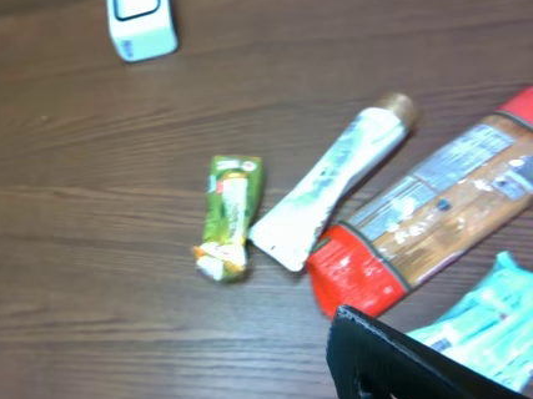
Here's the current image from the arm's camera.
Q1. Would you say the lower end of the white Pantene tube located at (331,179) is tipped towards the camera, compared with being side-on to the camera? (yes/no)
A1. yes

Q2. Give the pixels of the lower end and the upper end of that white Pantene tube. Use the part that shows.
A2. (265,252) and (406,96)

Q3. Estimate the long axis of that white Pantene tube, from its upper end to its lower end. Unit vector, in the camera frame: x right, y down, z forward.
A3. x=-0.65, y=0.75, z=-0.14

